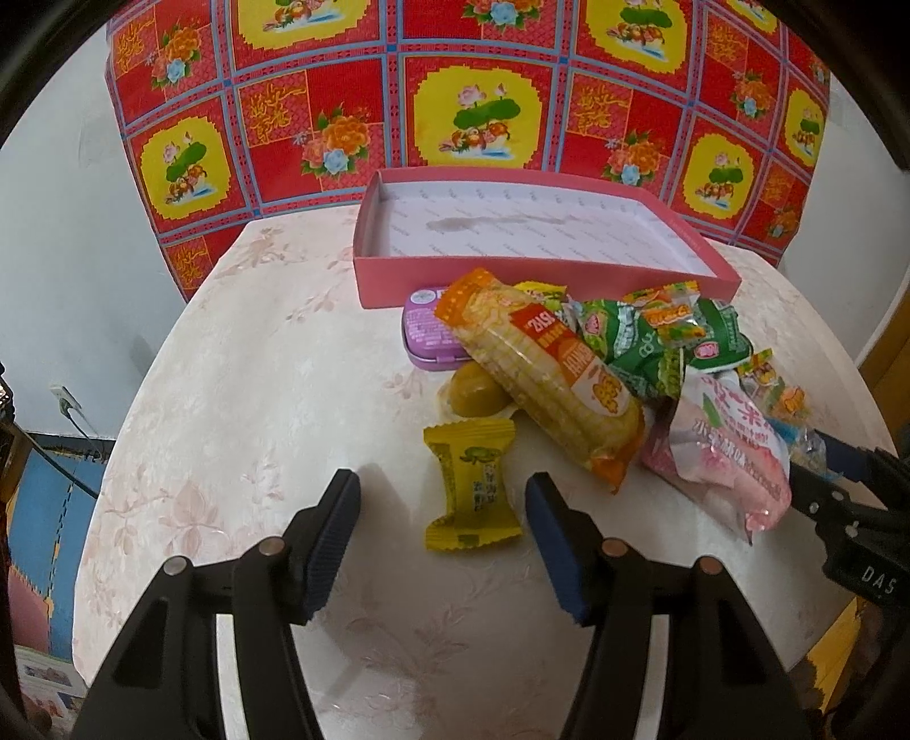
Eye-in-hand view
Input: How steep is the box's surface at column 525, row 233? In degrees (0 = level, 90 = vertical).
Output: 1 degree
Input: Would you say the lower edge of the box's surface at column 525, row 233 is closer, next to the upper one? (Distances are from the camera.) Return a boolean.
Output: true
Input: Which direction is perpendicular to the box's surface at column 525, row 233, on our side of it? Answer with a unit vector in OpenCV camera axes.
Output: x=0.05, y=-0.64, z=-0.77
